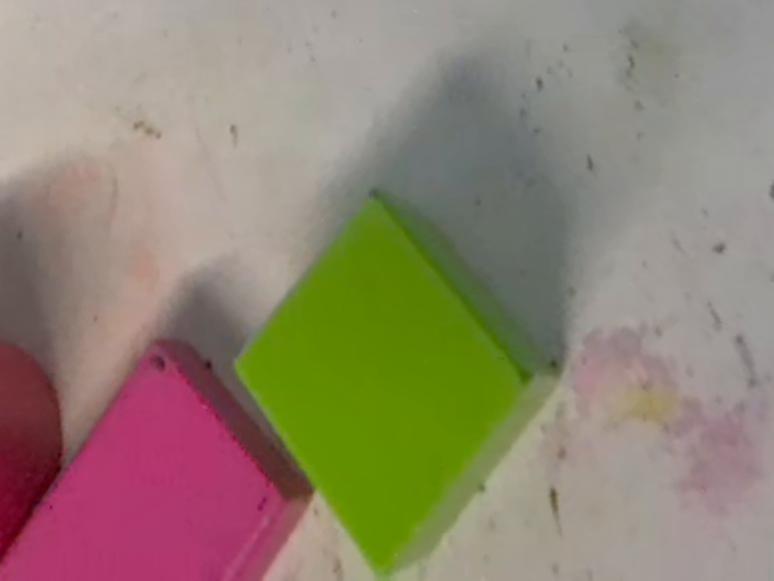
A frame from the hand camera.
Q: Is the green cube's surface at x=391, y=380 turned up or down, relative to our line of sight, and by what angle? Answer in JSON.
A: {"direction": "up", "degrees": 1}
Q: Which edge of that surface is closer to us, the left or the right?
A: the right edge
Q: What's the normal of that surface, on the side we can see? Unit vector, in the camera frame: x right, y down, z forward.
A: (-0.23, -0.07, -0.97)
